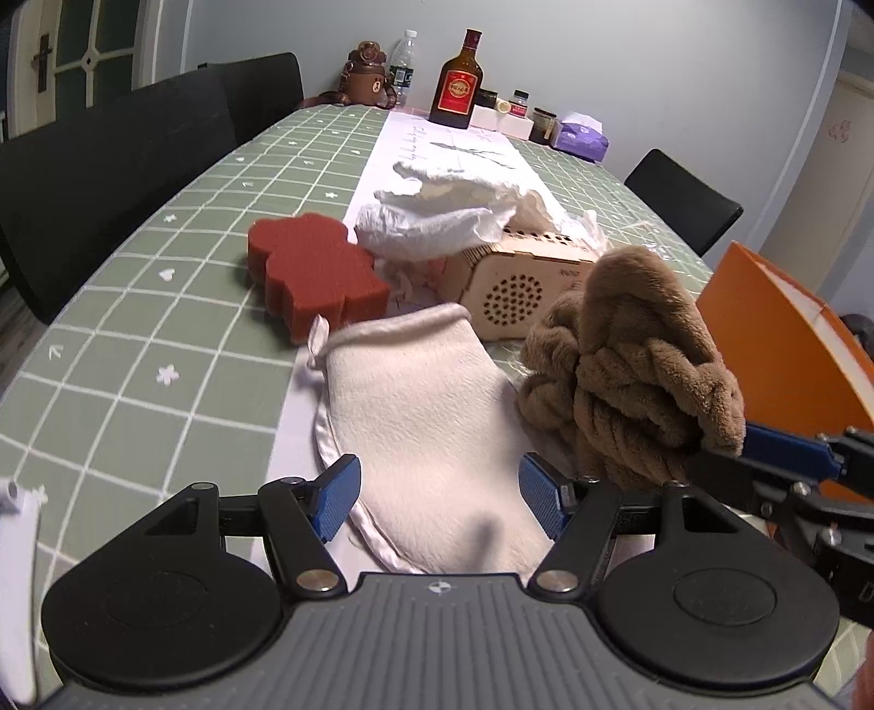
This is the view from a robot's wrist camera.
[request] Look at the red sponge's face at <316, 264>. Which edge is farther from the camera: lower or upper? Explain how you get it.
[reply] Normal (right, down, forward): x=0.25, y=-0.71, z=-0.66
Result: upper
